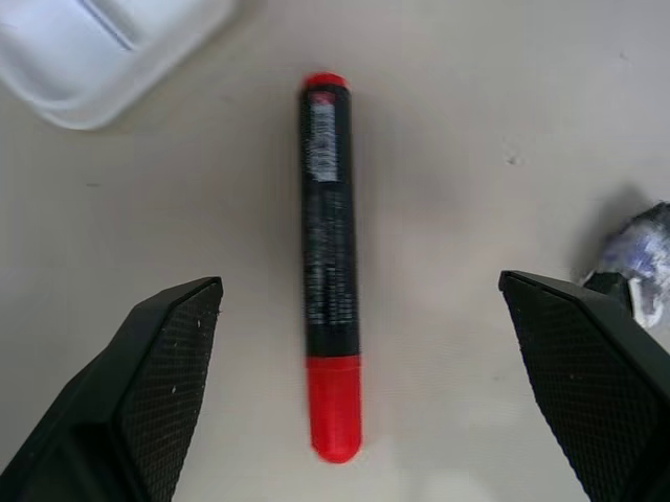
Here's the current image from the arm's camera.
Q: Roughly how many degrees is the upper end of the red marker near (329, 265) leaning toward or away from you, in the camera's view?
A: 0 degrees.
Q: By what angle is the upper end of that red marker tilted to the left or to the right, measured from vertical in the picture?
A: To the left by 2 degrees.
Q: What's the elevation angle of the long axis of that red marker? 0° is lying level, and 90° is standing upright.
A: 2 degrees.
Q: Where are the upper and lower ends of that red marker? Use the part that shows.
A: (323, 72) and (336, 464)
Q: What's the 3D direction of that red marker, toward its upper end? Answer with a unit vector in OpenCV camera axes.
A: x=-0.04, y=-1.00, z=0.03
